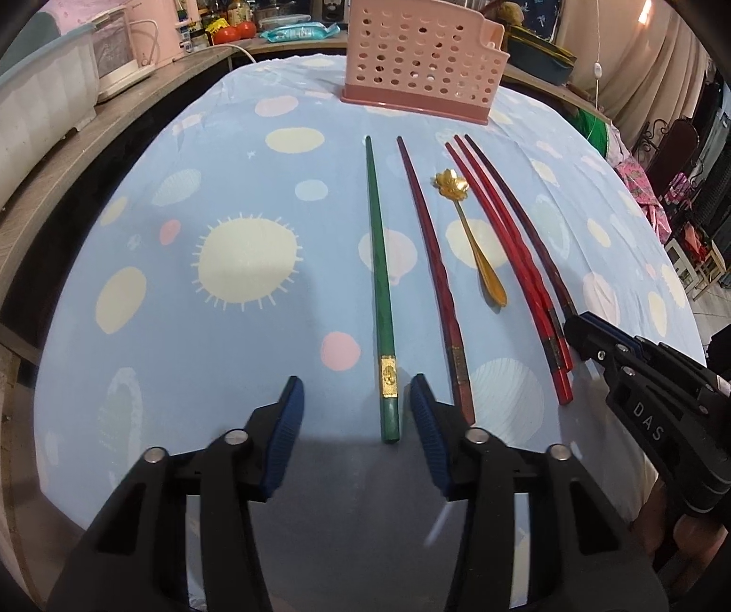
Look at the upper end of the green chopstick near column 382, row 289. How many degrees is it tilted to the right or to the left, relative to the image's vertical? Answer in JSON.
{"direction": "left", "degrees": 5}

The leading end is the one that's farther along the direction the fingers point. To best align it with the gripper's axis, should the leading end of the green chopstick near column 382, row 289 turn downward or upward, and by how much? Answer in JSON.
{"turn": "down", "degrees": 46}

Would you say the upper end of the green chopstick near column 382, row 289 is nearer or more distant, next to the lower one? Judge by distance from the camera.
More distant.

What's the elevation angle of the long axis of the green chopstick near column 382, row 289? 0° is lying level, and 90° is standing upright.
1°.

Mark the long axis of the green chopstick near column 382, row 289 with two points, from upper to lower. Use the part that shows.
column 367, row 135 and column 391, row 442

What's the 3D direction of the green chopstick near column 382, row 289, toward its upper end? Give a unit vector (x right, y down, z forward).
[-0.04, -0.87, 0.48]

